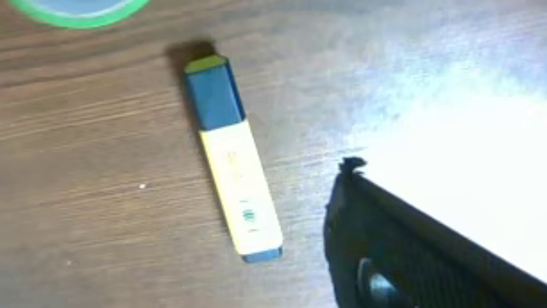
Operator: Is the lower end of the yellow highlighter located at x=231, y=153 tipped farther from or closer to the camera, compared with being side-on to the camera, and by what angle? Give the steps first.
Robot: Ends: lower x=262, y=259; upper x=204, y=57
Axis, upper to lower (right, down, forward): [0.20, 0.85, 0.49]
Result: 29° farther from the camera.
